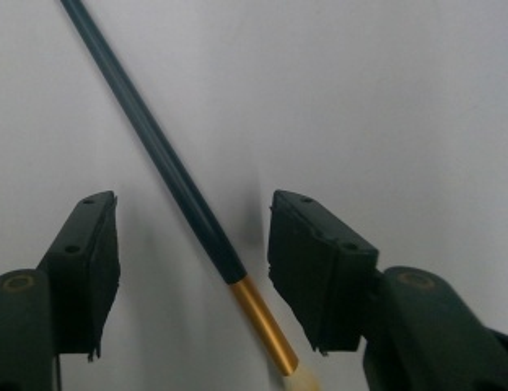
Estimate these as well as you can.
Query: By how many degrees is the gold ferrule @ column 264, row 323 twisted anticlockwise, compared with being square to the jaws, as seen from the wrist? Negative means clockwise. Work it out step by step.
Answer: Ends: upper column 237, row 280; lower column 293, row 372
Axis, lower to upper (right, down, forward): x=-0.51, y=-0.85, z=-0.16
Fingers: x=-0.24, y=-0.31, z=0.92
Result: 33
